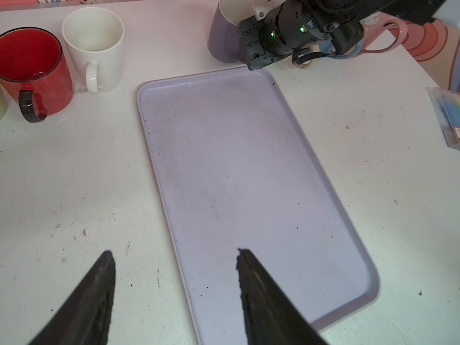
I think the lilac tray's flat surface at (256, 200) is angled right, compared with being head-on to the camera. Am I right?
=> Yes.
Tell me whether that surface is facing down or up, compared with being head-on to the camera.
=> Up.
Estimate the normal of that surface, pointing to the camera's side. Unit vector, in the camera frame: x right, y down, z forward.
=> x=0.35, y=-0.31, z=-0.88
